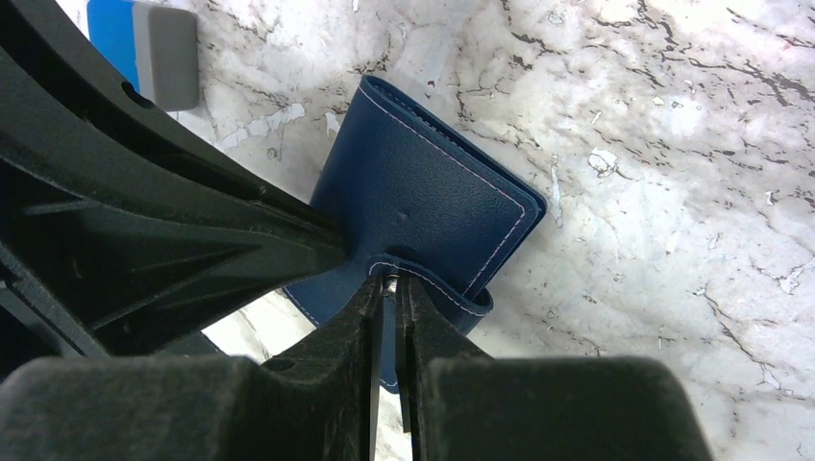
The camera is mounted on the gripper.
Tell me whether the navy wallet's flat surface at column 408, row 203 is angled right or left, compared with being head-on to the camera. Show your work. Normal (right, down, forward): (-0.50, 0.26, -0.82)
Result: Left.
